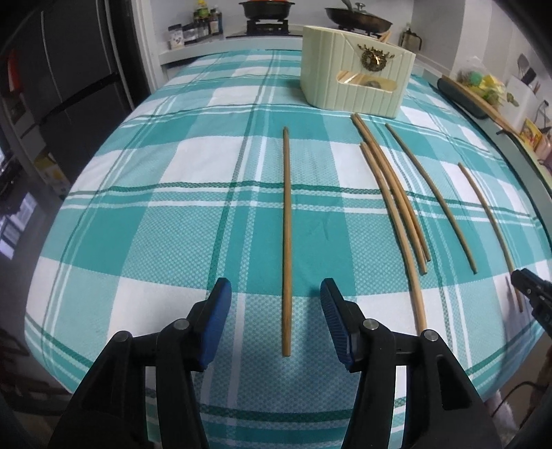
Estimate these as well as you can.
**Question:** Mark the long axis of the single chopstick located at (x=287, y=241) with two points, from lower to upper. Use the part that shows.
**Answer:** (x=286, y=356) and (x=286, y=126)

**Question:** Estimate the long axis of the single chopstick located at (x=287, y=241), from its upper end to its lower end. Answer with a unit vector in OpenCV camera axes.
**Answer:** x=-0.03, y=0.82, z=-0.57

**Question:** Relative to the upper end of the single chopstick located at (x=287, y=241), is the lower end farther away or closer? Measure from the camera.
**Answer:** closer

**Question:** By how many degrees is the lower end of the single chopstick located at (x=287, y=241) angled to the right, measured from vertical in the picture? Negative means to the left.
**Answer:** 0

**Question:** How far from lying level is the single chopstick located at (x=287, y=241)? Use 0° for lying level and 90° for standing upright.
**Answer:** 1°

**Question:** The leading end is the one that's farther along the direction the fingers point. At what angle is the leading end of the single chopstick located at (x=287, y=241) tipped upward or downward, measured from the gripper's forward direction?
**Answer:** up by 41°

